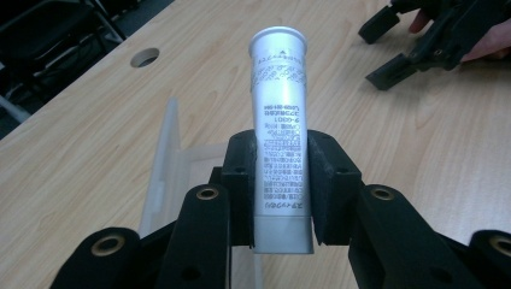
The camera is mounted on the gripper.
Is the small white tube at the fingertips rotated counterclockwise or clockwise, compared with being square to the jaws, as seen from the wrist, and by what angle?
Counterclockwise by 1 deg.

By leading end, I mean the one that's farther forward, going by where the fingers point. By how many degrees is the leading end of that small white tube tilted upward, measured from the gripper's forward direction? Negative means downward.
56

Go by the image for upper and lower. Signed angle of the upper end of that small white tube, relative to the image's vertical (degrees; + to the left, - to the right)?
2

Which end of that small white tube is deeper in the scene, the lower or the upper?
The upper end.

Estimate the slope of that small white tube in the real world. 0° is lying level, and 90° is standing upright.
19 deg.

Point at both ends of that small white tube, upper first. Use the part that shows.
(277,26) and (286,253)

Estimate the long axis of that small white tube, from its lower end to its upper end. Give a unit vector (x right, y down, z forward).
(-0.01, -0.96, 0.27)

